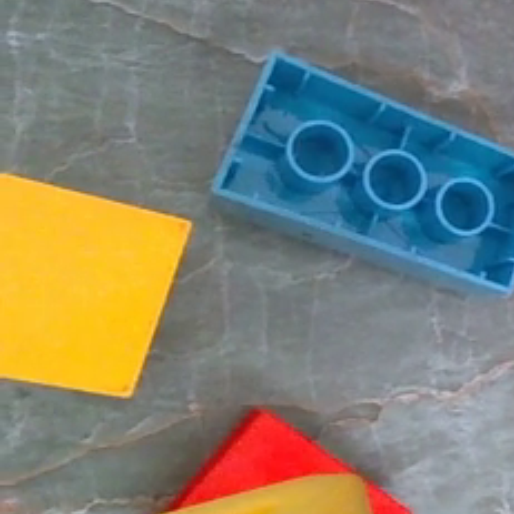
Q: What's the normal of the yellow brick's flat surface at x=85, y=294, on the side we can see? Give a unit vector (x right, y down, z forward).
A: (0.10, -0.09, -0.99)
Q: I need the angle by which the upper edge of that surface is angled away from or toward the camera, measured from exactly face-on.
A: 3 degrees away
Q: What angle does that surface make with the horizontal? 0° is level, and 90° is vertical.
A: 1 degree
